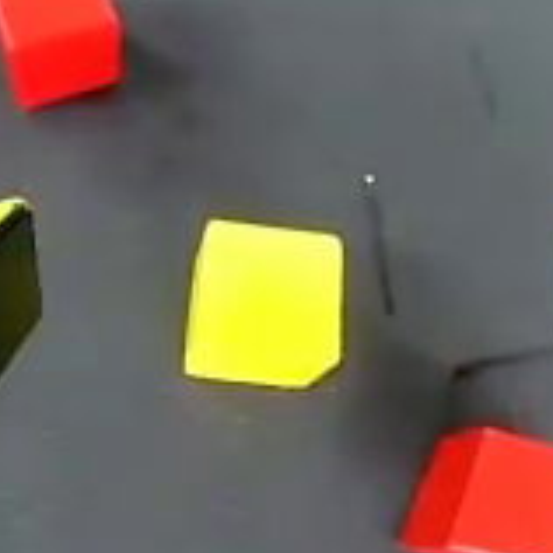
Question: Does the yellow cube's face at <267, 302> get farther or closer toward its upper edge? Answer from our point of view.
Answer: Farther.

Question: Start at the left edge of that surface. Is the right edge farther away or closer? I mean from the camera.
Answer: Farther away.

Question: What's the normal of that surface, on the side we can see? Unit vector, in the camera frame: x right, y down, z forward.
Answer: x=0.15, y=-0.30, z=-0.94

